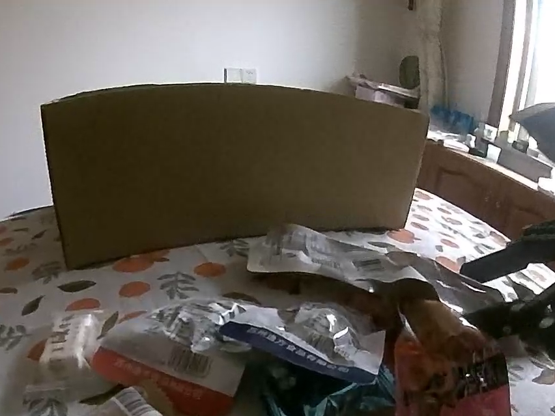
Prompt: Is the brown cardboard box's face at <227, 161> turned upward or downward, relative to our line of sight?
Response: down

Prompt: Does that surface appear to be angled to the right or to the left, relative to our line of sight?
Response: right

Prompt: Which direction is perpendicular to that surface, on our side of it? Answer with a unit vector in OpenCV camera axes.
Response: (0.45, 0.36, -0.82)

